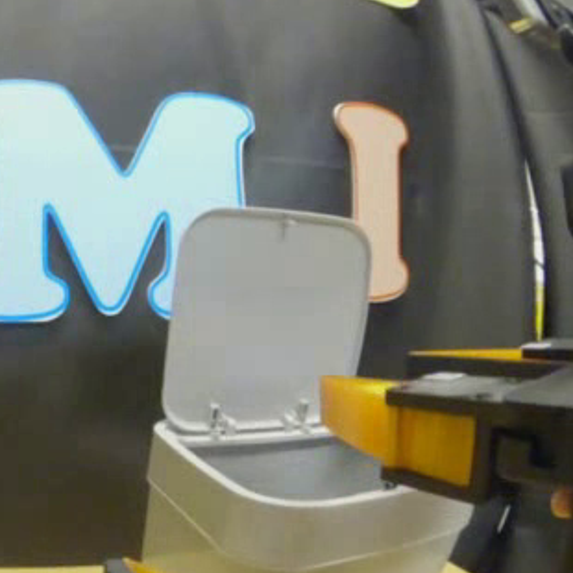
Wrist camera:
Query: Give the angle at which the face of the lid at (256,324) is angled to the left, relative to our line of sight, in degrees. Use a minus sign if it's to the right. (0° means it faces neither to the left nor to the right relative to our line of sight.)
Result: -33
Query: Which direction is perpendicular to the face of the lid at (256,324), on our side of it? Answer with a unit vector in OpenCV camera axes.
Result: x=0.59, y=0.03, z=-0.81
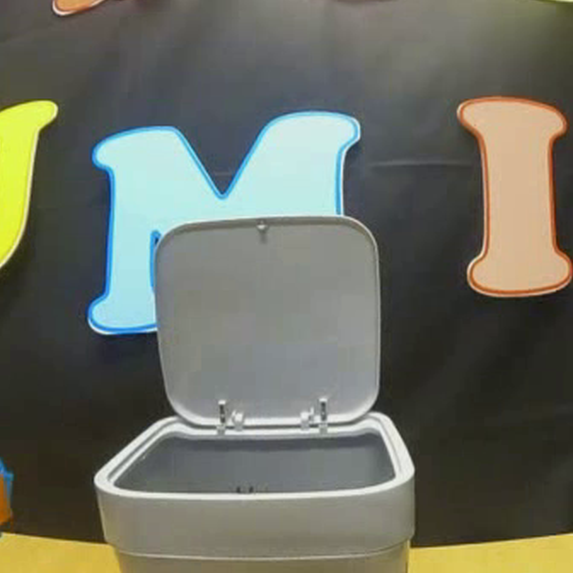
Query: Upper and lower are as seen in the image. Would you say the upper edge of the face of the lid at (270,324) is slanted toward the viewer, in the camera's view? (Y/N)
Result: Y
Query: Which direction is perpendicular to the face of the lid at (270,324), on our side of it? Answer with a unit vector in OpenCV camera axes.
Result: x=-0.07, y=0.11, z=-0.99
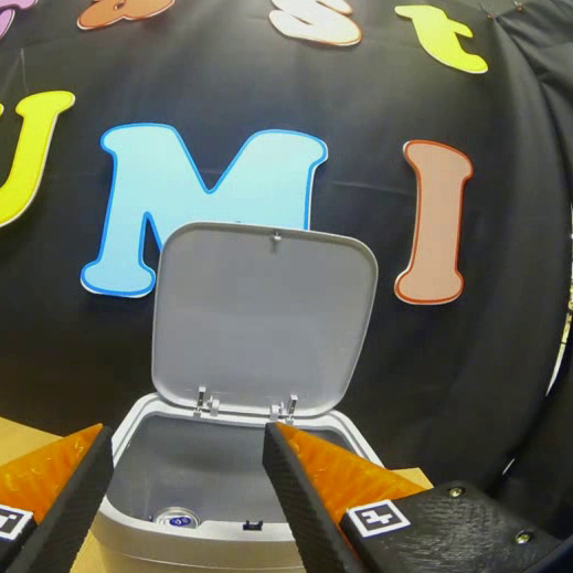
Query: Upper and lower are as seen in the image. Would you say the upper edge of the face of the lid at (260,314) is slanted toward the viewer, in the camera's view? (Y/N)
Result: Y
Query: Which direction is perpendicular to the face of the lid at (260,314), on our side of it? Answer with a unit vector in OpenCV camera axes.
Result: x=0.13, y=0.23, z=-0.97
